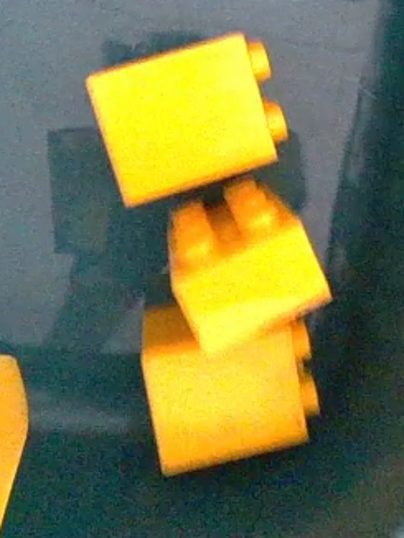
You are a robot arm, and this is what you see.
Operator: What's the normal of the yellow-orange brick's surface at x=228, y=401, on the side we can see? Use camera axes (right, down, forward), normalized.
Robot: x=0.06, y=0.25, z=-0.97
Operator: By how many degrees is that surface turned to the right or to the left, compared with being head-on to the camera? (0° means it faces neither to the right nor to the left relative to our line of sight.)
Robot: 6° right
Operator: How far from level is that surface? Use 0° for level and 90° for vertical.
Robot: 4°
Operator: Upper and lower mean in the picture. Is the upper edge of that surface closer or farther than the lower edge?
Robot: closer
